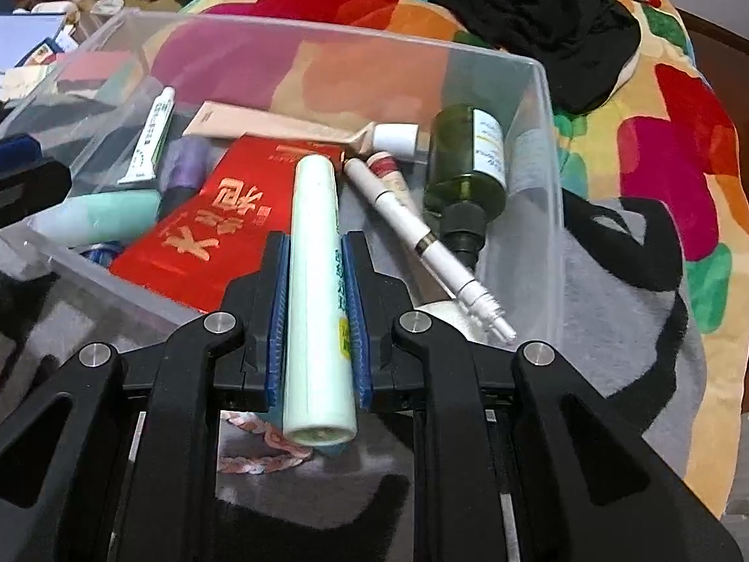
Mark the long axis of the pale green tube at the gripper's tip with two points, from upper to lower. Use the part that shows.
313,155 and 319,445
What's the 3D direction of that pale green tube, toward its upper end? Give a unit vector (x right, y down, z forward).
x=-0.13, y=-0.75, z=0.65
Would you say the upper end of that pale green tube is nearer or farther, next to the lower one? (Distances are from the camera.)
farther
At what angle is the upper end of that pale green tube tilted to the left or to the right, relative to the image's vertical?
1° to the left
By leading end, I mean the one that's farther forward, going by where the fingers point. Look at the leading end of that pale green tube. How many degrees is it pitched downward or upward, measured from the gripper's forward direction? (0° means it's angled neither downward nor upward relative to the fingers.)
15° upward
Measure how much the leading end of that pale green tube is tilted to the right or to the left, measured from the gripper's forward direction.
0°
